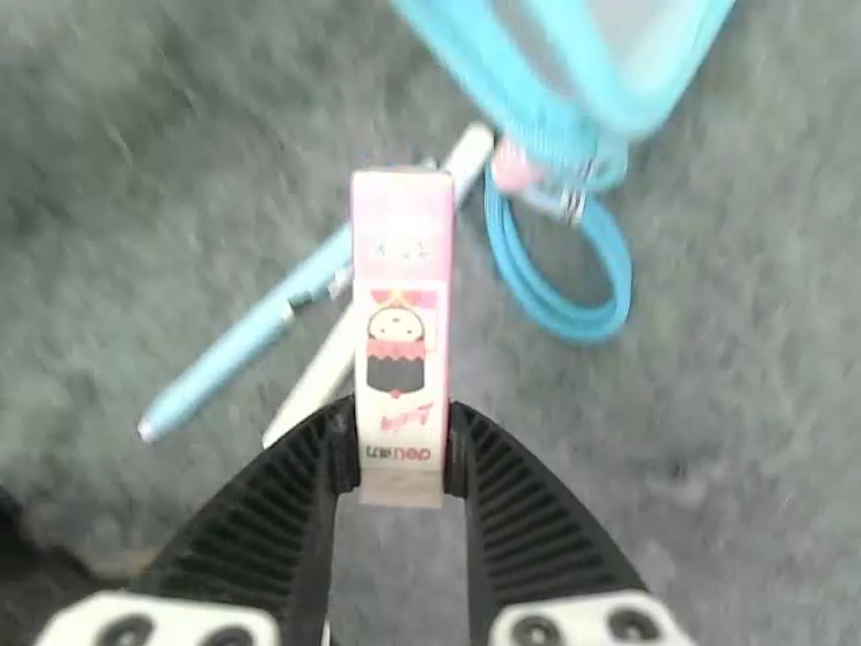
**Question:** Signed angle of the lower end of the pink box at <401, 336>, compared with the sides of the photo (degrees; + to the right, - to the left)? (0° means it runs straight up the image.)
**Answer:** 1

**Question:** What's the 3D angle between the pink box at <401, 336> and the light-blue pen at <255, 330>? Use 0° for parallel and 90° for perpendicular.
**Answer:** 48 degrees.

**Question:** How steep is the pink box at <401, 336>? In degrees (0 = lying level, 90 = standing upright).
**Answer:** 9 degrees.

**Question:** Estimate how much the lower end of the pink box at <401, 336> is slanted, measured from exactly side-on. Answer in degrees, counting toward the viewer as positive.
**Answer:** -22

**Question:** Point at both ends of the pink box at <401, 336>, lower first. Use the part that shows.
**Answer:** <405, 506> and <397, 168>

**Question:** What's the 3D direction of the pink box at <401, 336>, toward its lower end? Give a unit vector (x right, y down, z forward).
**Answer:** [0.01, 0.94, 0.33]

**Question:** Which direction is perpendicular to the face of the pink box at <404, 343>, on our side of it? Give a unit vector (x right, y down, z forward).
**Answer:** [-0.01, 0.33, -0.95]

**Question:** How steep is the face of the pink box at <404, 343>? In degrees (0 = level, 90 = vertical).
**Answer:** 12 degrees.

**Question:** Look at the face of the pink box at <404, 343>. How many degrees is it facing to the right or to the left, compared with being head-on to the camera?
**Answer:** Left by 3 degrees.

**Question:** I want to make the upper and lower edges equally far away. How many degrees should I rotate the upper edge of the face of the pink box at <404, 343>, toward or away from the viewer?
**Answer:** Turn it away from the viewer by 21 degrees.

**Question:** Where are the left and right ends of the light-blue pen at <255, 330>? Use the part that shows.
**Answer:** <143, 439> and <356, 233>

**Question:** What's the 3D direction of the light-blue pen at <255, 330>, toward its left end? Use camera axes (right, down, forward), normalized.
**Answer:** [-0.72, 0.69, 0.07]

